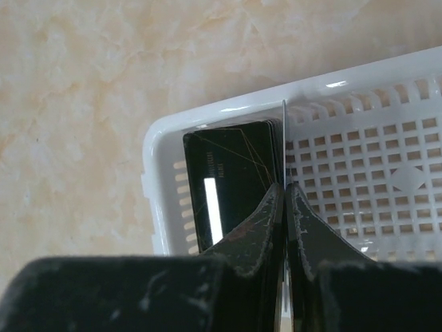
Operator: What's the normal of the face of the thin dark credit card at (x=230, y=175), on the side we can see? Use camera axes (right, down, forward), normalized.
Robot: [-0.46, 0.15, -0.87]
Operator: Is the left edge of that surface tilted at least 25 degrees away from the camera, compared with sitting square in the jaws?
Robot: No.
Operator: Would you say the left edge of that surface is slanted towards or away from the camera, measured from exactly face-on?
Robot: Away.
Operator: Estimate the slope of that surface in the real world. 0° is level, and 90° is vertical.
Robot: 8 degrees.
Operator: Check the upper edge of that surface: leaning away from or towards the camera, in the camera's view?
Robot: Towards.
